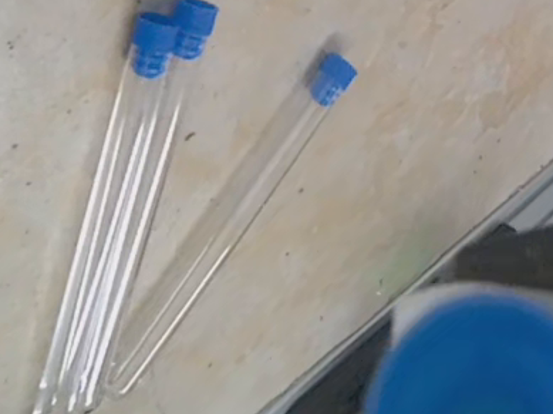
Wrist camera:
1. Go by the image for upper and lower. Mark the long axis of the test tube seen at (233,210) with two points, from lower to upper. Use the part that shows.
(110,387) and (341,56)
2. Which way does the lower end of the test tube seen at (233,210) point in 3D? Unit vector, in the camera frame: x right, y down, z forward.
x=-0.59, y=0.80, z=-0.08
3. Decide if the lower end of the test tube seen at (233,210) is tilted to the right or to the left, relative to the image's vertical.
left
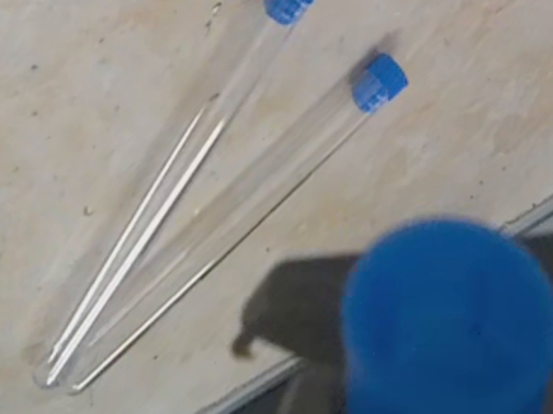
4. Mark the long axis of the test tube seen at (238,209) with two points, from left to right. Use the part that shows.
(60,381) and (394,58)
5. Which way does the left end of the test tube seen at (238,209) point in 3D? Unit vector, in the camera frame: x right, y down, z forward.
x=-0.75, y=0.65, z=-0.12
